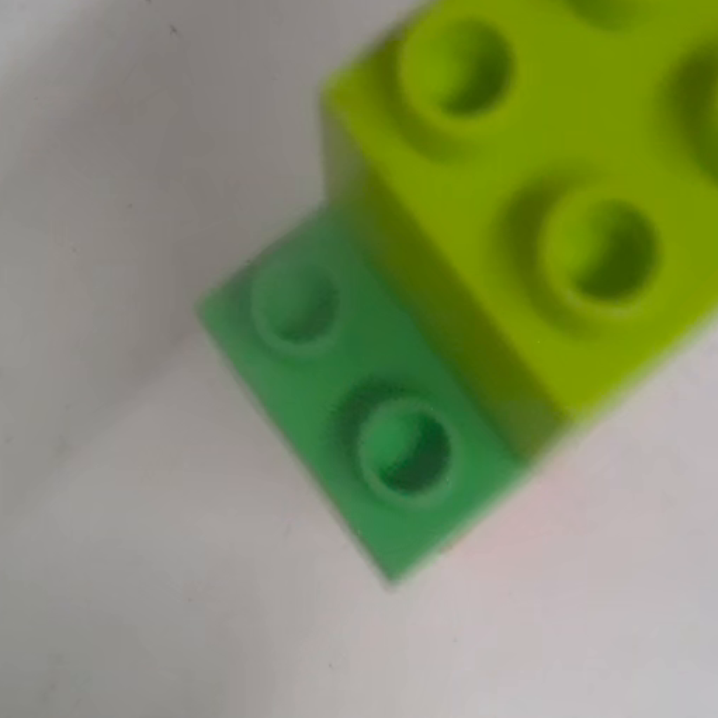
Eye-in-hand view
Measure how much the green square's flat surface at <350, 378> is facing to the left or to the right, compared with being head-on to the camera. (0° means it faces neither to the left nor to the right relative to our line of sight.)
Left by 5 deg
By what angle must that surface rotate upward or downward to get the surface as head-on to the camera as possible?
Turn it down by 6 deg
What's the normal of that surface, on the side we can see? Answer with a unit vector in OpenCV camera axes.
(-0.08, -0.12, -0.99)
